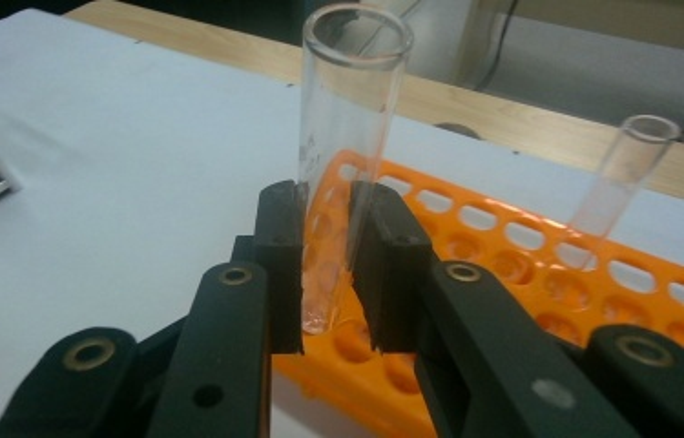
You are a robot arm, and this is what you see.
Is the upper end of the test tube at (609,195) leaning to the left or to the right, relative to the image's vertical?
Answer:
To the right
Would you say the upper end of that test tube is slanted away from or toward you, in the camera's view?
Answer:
Toward me
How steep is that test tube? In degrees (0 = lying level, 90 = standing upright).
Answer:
80 deg
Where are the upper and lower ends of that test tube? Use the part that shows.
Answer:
(658,116) and (567,264)
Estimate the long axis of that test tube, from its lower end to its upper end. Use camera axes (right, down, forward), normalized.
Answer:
x=-0.12, y=-0.61, z=-0.78
